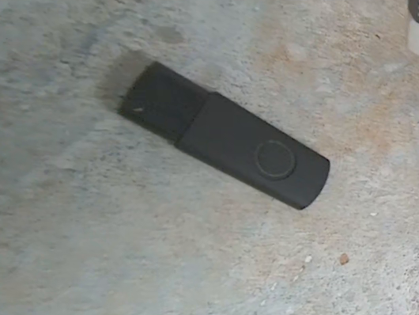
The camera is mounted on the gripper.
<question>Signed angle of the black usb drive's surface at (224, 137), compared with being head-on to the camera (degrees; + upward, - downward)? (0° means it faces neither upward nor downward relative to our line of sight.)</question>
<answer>7</answer>
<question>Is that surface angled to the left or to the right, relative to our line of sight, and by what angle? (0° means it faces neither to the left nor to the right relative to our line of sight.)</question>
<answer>14° right</answer>
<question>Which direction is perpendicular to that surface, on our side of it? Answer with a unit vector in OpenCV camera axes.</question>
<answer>x=0.23, y=-0.10, z=-0.97</answer>
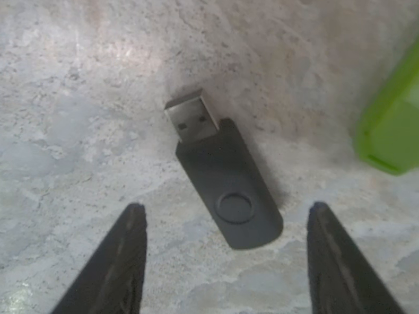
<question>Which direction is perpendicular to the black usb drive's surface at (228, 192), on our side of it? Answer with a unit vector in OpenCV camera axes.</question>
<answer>x=-0.10, y=0.67, z=-0.74</answer>
